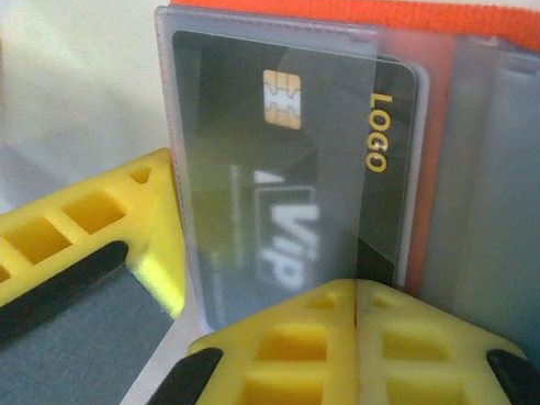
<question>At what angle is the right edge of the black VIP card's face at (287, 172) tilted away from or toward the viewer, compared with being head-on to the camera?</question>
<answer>toward the viewer by 35°</answer>
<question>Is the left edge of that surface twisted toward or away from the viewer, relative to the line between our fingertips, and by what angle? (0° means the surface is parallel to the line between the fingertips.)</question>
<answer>away from the viewer by 24°</answer>
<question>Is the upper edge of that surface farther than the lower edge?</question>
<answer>no</answer>
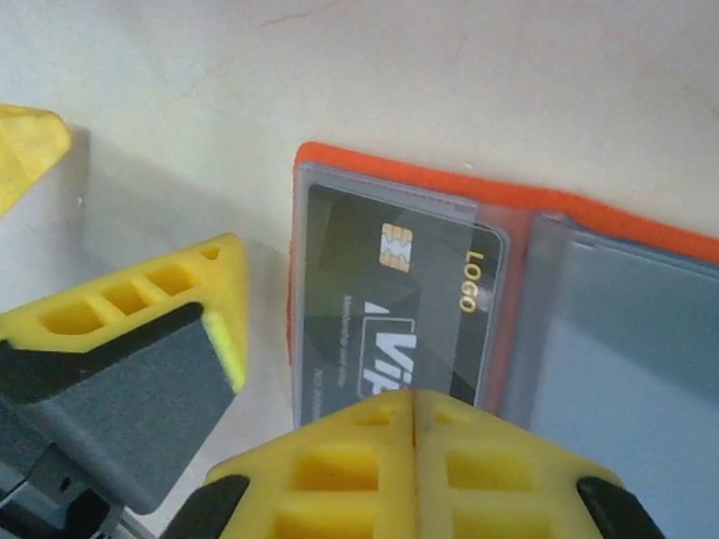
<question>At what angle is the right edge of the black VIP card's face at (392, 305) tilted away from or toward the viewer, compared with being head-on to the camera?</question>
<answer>toward the viewer by 35°</answer>
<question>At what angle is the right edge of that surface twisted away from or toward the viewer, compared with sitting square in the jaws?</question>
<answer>toward the viewer by 31°</answer>
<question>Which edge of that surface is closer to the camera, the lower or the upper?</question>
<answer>the upper edge</answer>
